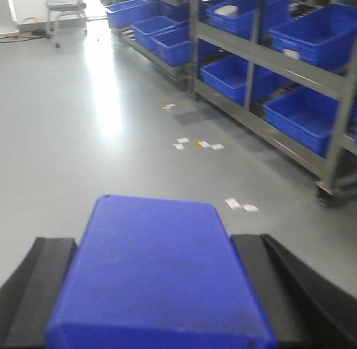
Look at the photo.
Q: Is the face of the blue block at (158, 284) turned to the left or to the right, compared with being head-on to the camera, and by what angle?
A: 5° right.
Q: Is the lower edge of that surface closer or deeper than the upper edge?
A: Closer.
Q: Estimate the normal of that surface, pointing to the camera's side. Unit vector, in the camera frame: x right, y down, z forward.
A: [0.07, -0.92, -0.38]
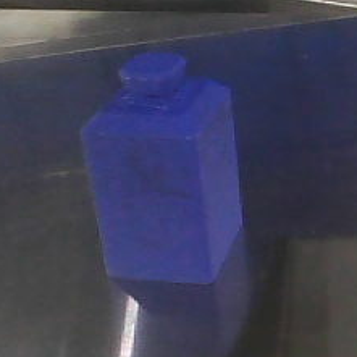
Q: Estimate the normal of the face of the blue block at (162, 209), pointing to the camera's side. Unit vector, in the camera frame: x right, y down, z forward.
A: [-0.32, 0.54, -0.78]
